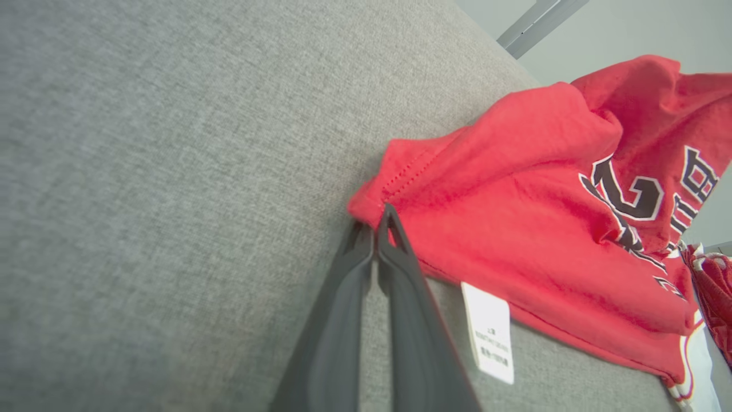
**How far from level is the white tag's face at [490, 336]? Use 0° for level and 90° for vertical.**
18°

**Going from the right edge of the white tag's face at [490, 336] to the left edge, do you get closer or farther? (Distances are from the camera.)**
closer

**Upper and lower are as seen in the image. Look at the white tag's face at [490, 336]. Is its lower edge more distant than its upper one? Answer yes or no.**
no

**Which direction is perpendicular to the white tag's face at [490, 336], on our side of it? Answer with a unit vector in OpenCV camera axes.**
[0.50, -0.56, -0.66]

